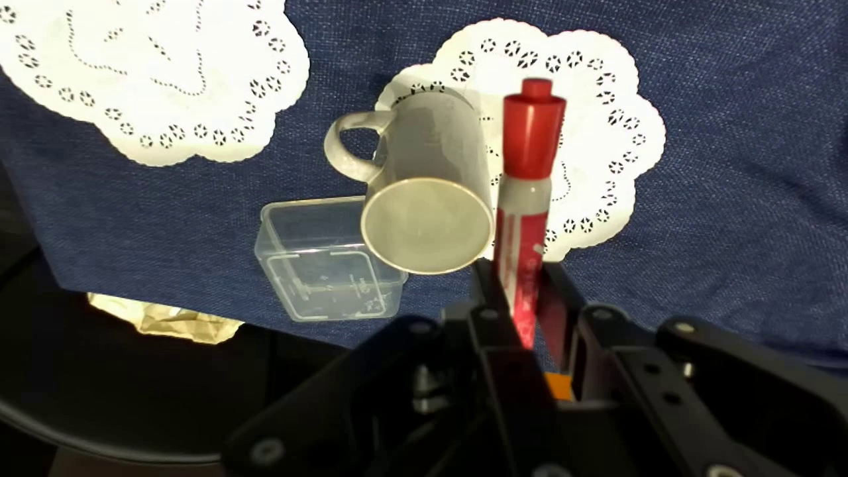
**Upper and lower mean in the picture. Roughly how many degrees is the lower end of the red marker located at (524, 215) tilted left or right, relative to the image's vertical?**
4° left

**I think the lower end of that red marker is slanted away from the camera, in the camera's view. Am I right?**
yes

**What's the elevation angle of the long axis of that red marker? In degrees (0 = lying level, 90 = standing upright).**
21°

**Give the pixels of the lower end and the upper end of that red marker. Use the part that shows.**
(515, 346) and (533, 79)

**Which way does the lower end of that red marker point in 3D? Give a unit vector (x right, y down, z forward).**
x=0.02, y=0.92, z=0.40

